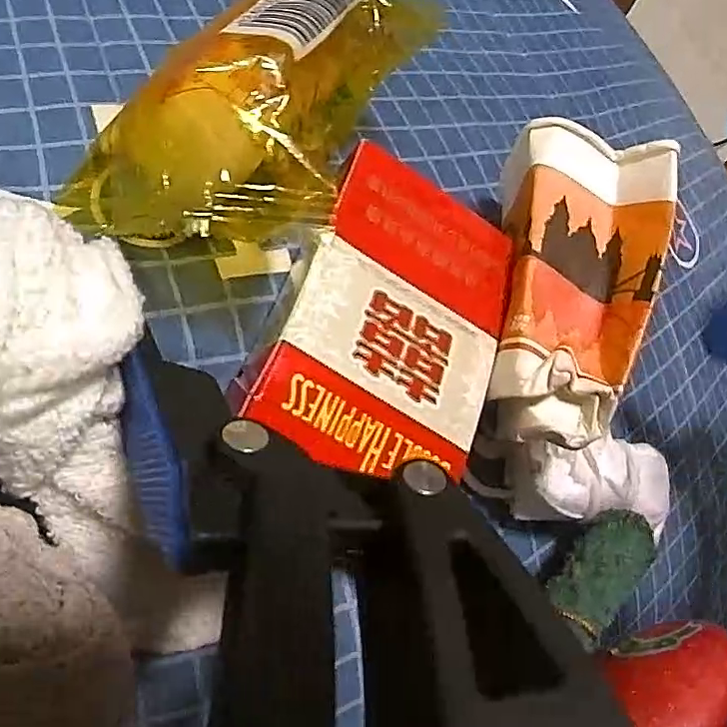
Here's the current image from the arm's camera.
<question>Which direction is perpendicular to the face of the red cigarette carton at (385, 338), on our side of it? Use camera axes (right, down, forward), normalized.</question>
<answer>[0.52, -0.30, -0.80]</answer>
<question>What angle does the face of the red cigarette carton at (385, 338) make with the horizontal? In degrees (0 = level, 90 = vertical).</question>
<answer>1°</answer>
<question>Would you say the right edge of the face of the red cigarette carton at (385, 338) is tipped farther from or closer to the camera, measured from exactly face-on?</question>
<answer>farther</answer>
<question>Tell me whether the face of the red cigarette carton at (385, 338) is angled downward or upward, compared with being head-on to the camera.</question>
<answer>up</answer>
